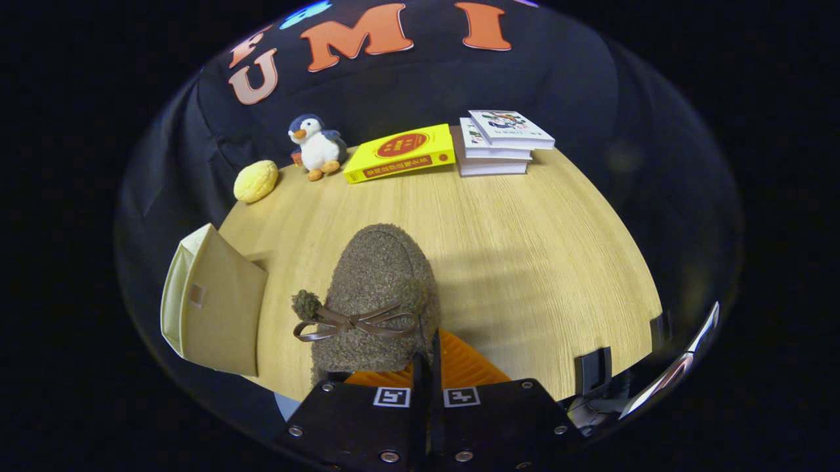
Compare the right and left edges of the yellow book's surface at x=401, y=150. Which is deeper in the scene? Left.
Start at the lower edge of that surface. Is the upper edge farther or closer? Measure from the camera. Farther.
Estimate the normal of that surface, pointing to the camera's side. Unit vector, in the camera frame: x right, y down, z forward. x=-0.27, y=-0.57, z=-0.77
